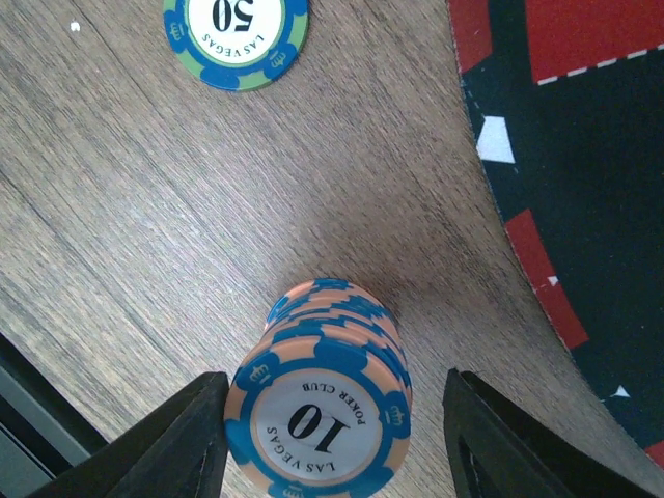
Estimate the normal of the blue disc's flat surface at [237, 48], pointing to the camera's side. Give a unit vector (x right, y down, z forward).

[-0.06, 0.19, -0.98]

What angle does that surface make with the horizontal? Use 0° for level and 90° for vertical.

2°

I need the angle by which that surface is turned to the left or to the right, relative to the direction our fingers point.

3° to the left

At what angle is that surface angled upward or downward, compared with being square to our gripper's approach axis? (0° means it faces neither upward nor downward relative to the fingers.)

14° upward

